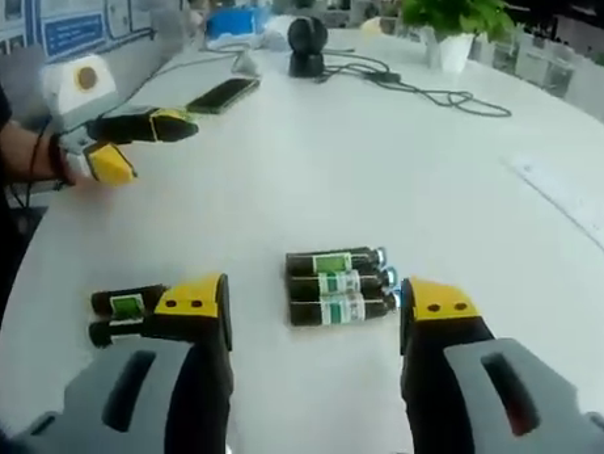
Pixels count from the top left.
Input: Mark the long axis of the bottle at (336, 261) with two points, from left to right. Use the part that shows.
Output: (285, 264) and (386, 255)
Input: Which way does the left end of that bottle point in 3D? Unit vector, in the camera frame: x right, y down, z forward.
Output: (-1.00, 0.06, -0.02)
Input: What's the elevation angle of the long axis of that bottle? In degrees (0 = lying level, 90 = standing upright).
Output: 1°
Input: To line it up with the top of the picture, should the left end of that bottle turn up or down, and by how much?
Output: Turn it 5° up
